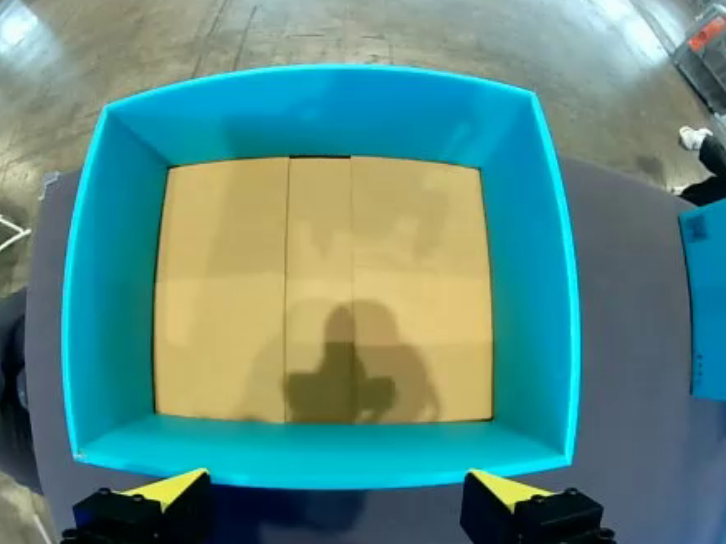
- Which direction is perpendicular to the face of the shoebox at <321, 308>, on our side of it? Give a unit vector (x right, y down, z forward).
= [0.07, -0.20, -0.98]
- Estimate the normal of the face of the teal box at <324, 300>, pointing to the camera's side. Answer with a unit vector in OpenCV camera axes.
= [0.07, -0.20, -0.98]
